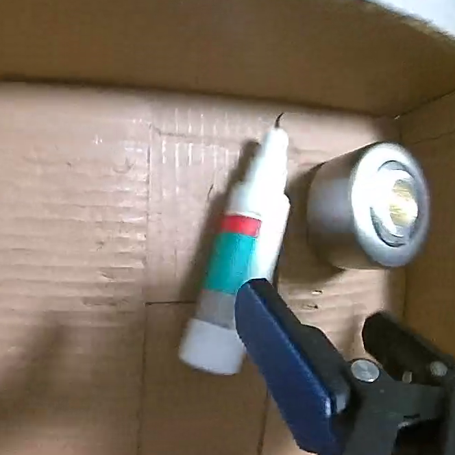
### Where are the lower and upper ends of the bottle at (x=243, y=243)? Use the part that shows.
(x=191, y=366) and (x=284, y=116)

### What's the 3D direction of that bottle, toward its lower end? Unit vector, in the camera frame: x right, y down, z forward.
[-0.34, 0.91, -0.22]

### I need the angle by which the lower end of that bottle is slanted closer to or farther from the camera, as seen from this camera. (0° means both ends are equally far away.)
13° closer.

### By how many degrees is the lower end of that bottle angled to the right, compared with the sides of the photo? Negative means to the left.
-20

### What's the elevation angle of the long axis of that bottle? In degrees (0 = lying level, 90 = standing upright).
1°.

